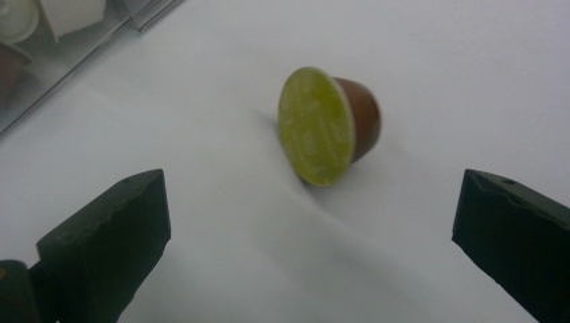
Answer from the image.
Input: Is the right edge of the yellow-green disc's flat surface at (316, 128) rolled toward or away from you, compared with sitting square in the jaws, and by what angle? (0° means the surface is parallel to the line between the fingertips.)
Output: Toward by 51 deg.
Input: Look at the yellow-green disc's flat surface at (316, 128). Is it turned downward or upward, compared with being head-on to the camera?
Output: Down.
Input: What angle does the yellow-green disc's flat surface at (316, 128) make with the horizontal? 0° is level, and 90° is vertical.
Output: 65 deg.
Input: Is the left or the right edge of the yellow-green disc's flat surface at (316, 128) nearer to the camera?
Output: Right.
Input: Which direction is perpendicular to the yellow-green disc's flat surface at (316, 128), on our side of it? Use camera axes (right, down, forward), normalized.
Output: [-0.77, 0.18, -0.61]
